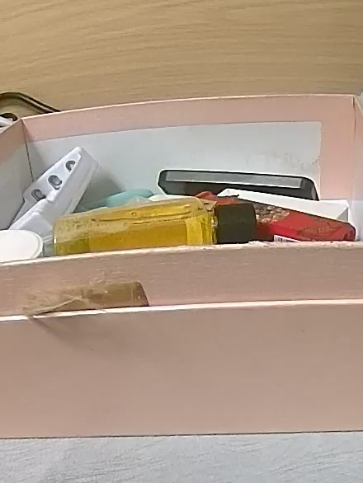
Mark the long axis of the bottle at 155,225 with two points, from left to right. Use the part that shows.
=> 52,237 and 258,218
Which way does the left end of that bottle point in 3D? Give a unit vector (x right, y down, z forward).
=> (-0.99, 0.07, 0.12)
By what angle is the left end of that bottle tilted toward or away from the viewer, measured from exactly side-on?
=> Away from the viewer by 10°
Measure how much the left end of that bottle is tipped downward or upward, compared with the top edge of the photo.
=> Downward by 5°
